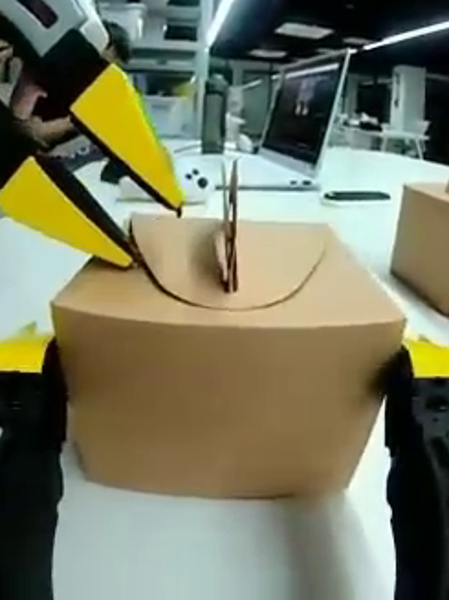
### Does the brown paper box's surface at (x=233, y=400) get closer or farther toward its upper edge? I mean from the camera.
closer

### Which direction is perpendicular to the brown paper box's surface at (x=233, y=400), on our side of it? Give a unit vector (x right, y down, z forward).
[-0.01, 0.46, -0.89]

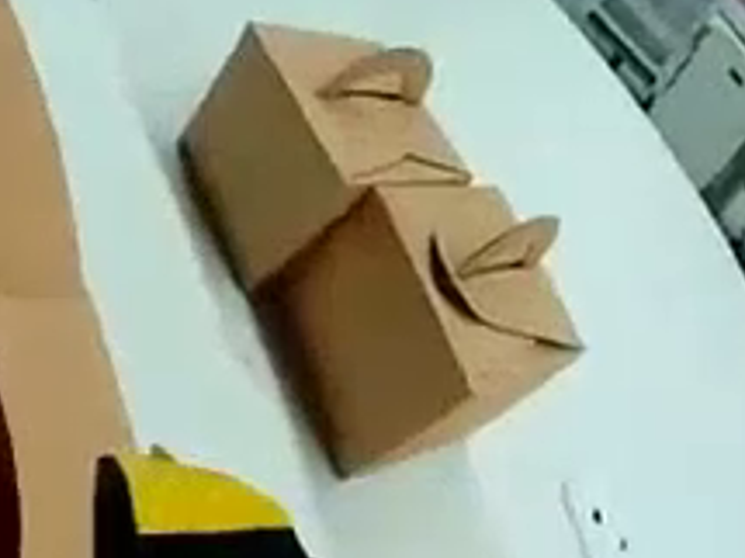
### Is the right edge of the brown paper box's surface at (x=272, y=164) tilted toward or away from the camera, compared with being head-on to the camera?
toward

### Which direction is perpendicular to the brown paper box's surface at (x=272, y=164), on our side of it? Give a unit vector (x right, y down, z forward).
[-0.65, 0.11, -0.75]

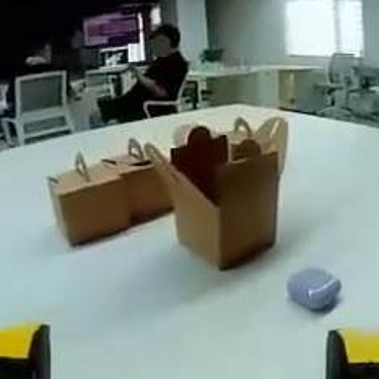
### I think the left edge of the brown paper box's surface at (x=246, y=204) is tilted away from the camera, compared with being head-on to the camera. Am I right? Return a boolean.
false

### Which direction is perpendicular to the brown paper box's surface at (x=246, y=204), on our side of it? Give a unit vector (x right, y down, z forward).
[0.55, 0.29, -0.78]

